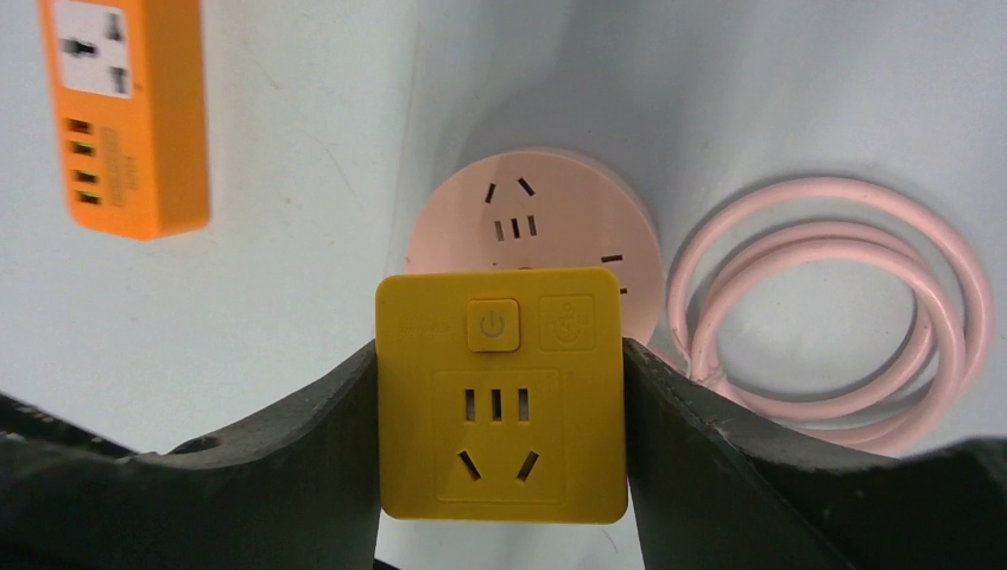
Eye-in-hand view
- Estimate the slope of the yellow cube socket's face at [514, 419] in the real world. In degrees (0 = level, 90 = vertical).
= 26 degrees
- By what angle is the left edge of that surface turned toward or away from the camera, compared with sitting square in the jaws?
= 5 degrees away
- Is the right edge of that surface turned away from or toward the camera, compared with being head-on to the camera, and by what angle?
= 4 degrees toward
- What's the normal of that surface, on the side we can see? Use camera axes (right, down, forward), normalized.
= x=-0.10, y=-0.13, z=-0.99
